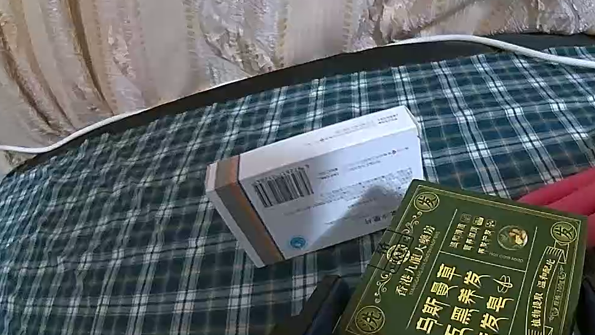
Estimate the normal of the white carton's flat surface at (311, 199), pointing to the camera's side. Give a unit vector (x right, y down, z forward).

[0.08, 0.61, -0.79]

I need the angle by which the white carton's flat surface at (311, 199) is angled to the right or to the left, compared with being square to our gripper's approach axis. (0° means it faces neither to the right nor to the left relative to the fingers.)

26° to the right.

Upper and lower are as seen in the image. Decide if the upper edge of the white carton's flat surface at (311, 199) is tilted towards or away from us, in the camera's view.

Towards us.

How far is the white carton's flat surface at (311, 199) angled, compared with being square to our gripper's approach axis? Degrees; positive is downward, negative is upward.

28

